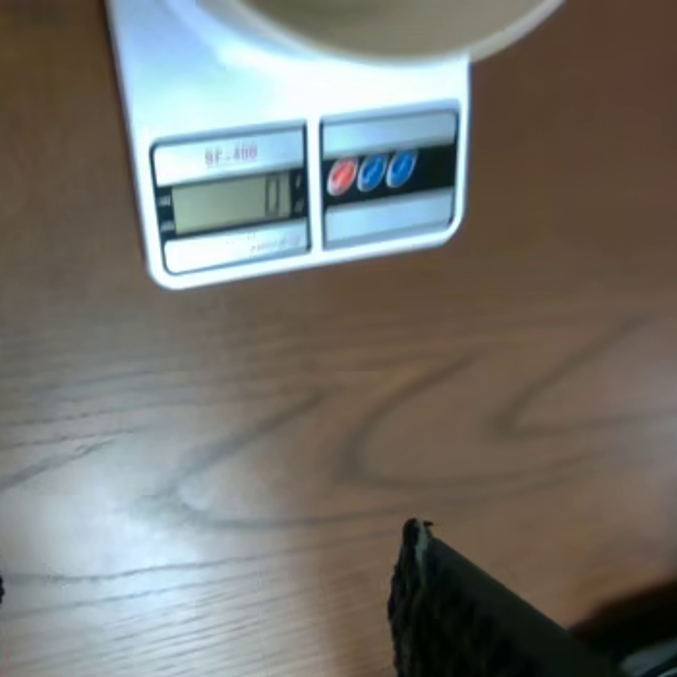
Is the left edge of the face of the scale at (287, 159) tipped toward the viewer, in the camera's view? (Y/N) Y
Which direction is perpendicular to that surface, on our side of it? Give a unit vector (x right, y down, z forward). [0.44, 0.30, -0.85]
